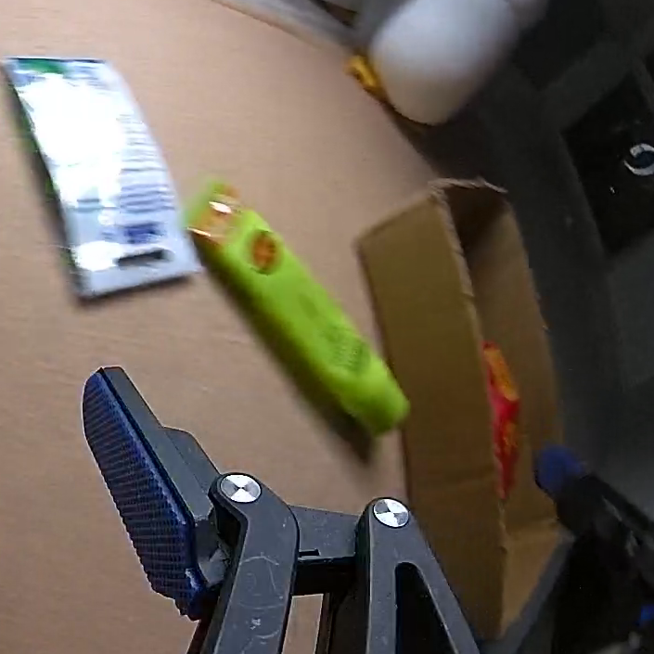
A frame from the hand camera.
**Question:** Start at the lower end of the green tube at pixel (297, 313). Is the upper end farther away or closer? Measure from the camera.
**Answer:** Closer.

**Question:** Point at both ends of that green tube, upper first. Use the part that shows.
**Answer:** (193, 199) and (390, 432)

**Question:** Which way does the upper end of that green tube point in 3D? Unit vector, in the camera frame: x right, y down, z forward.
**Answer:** [-0.63, -0.70, -0.34]

